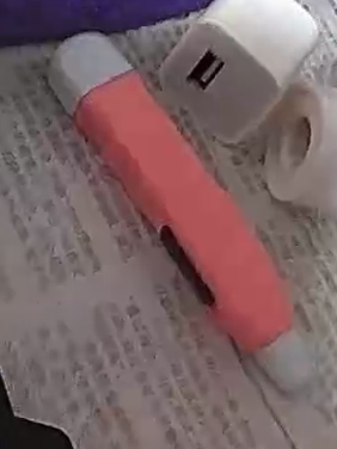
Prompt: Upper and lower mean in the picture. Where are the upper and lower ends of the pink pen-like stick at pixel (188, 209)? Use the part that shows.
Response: (67, 40) and (298, 384)

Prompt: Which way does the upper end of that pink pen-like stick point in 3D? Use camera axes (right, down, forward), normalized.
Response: (-0.56, -0.82, 0.13)

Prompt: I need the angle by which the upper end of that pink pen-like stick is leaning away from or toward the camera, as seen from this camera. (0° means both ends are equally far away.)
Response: away by 8°

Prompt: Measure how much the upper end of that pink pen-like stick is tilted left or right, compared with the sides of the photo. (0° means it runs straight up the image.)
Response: left by 34°

